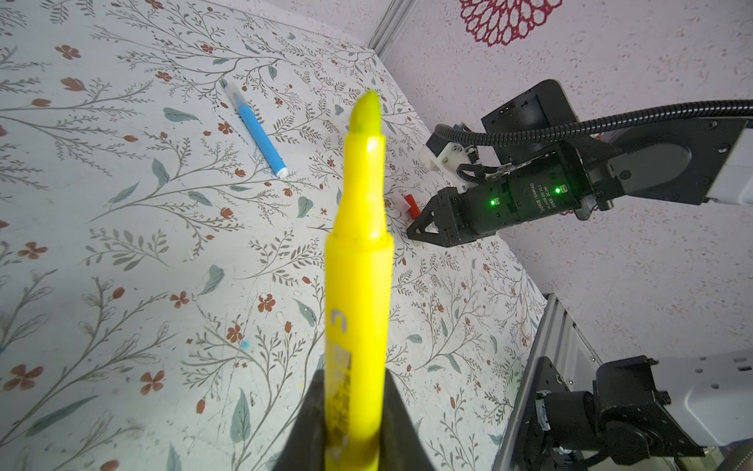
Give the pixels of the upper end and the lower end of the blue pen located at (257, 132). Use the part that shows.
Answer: (224, 77) and (285, 178)
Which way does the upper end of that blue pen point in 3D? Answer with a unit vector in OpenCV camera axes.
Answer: x=-0.56, y=-0.82, z=0.12
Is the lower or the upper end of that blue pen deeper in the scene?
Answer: upper
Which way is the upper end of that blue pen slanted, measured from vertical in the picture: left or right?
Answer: left
